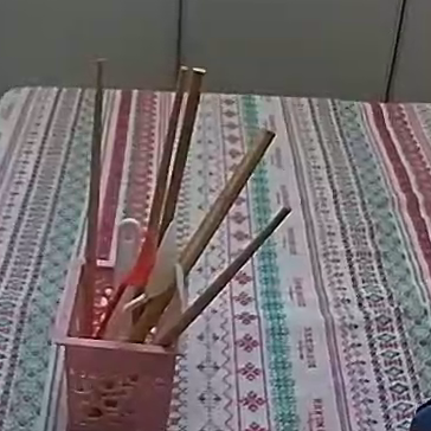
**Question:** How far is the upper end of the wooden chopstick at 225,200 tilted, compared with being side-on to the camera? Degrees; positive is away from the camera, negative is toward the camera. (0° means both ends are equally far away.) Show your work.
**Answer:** Ends: upper 271,129; lower 178,271
Axis, lower to upper (right, down, forward): (0.55, -0.83, -0.06)
Result: -2

